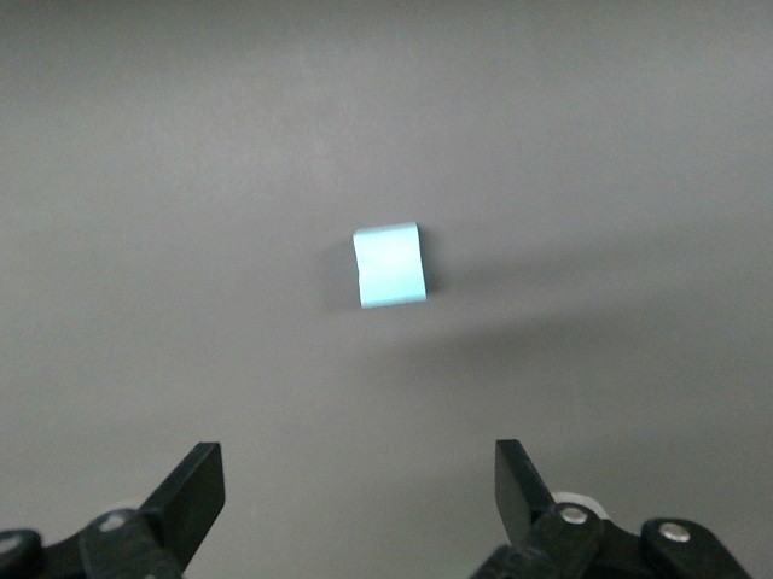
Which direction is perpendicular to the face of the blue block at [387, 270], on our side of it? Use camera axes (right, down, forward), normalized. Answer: x=0.00, y=0.19, z=-0.98
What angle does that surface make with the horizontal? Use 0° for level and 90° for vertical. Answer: 1°
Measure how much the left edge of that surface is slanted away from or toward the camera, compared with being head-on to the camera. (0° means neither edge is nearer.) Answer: 0°
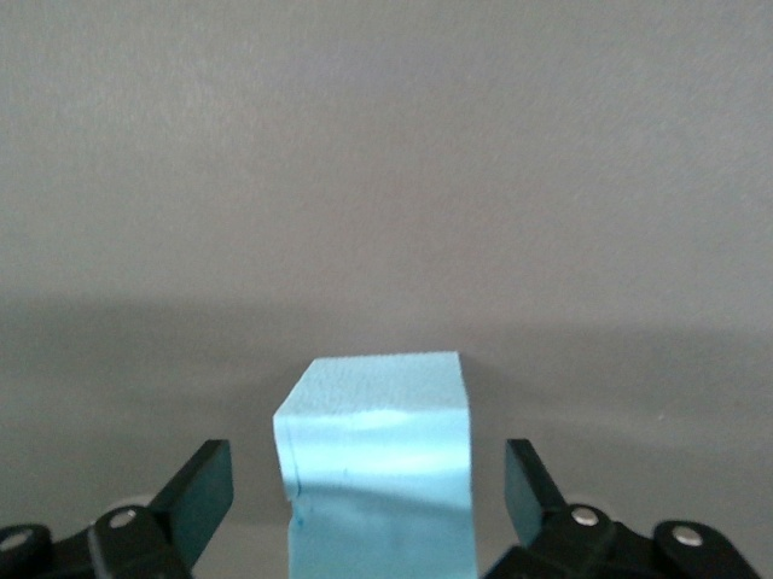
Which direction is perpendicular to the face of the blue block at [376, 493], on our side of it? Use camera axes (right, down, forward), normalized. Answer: x=-0.09, y=0.07, z=-0.99
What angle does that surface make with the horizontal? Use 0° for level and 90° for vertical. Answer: 5°
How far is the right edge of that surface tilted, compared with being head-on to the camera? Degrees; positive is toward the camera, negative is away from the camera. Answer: 7
